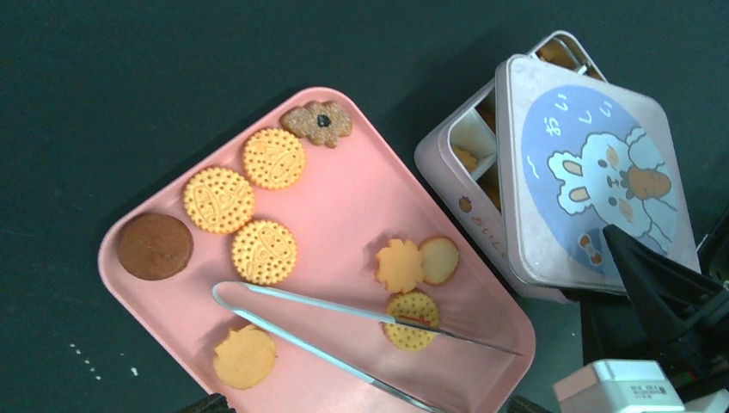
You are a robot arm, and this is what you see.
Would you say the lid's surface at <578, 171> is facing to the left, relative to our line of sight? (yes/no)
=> no
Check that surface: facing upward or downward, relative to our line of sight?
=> up
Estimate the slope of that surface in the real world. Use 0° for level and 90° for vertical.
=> 6 degrees
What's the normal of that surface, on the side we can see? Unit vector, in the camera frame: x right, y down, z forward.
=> [0.33, -0.24, -0.91]
